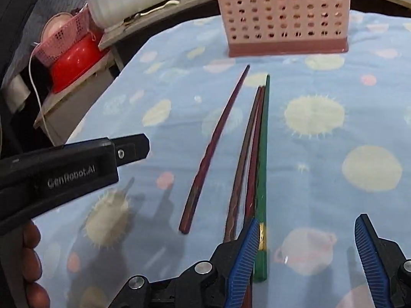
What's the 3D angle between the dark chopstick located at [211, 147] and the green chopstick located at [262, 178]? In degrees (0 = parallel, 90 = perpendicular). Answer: 8 degrees.
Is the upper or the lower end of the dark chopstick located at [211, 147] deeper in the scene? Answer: The upper end.
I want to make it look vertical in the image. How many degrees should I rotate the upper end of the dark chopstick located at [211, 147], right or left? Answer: Turn it 22 degrees left.
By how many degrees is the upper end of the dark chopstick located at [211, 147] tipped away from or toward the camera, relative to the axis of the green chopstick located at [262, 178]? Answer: 4 degrees toward the camera.
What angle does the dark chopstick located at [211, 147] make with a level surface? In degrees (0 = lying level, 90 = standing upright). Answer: 1 degree.
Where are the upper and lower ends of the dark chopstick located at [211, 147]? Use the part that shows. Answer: [249, 65] and [182, 233]
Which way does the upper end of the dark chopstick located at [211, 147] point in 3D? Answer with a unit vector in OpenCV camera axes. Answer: [0.31, -0.76, 0.57]
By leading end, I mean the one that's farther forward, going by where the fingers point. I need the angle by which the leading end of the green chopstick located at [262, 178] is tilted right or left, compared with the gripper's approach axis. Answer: 7 degrees left.
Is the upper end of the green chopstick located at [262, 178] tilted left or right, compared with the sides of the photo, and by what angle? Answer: 1 degree right.
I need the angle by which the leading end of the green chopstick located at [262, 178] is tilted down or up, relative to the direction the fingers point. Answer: 36 degrees up.
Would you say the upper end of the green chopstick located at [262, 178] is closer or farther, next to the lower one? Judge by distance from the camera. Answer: Farther.
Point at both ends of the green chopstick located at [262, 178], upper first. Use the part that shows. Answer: [267, 75] and [262, 282]
